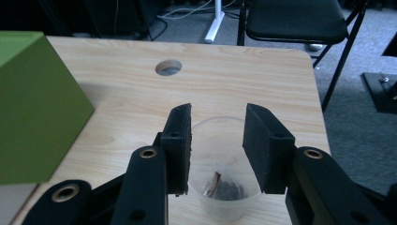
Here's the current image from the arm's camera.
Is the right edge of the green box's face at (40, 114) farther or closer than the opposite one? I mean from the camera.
Farther.
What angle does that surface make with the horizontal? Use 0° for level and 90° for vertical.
90°.
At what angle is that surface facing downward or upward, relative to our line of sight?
5° downward.
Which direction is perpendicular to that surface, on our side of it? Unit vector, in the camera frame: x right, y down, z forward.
x=0.98, y=0.06, z=-0.17
